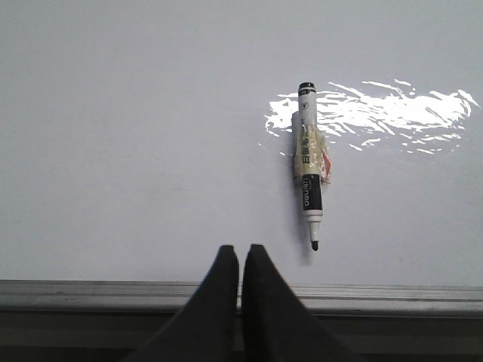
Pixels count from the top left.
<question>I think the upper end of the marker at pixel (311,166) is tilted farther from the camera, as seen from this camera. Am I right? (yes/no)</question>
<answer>Yes.</answer>
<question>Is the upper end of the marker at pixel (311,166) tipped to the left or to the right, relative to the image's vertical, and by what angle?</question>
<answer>3 degrees to the left.</answer>
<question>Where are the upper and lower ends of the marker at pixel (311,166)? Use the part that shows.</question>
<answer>(306,82) and (315,250)</answer>
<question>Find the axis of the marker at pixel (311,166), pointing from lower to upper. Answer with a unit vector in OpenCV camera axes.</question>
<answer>(0.00, -0.97, 0.23)</answer>
